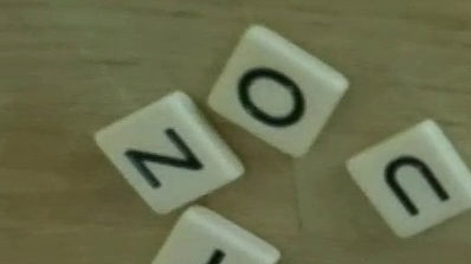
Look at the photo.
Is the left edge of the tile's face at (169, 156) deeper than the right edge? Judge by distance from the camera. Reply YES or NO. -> YES
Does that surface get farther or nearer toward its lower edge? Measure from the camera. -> Farther
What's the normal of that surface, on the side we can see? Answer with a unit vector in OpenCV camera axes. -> (-0.43, 0.37, -0.82)
